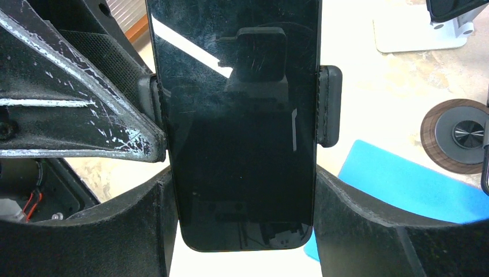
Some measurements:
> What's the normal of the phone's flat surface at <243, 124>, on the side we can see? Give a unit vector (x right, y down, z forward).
(0.00, 0.28, -0.96)
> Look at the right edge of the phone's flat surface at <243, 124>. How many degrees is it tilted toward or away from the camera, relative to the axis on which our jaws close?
Away from the camera by 1°.
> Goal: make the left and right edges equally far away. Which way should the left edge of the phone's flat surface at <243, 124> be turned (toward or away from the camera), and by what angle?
0°.
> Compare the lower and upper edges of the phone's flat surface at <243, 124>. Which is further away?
The lower edge.
